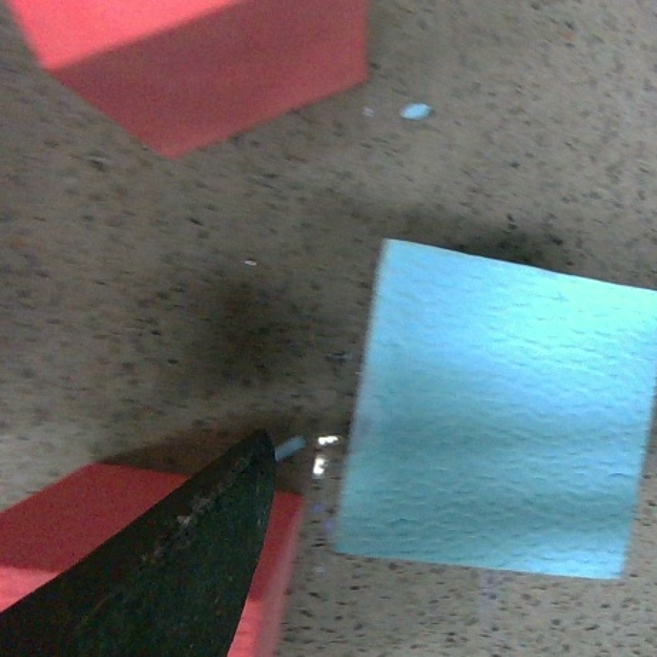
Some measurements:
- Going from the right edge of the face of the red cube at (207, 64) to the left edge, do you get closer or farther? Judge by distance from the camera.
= Closer
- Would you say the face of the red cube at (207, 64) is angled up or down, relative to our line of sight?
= Down
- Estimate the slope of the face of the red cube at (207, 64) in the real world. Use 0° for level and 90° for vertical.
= 90°
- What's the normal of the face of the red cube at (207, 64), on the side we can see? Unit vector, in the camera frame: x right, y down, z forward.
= (0.42, 0.91, 0.00)
